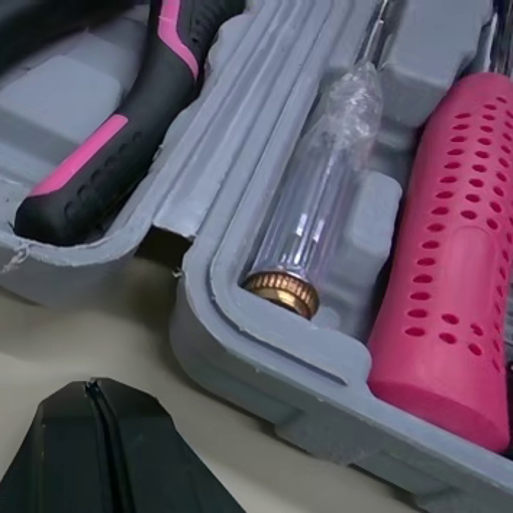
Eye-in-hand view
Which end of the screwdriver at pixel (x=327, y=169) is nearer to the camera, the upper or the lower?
the lower end
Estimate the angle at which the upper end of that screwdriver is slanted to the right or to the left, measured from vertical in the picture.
to the right by 21°
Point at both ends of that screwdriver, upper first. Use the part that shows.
(x=391, y=0) and (x=275, y=307)
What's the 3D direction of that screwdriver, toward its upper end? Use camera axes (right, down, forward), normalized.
x=0.27, y=-0.69, z=0.67
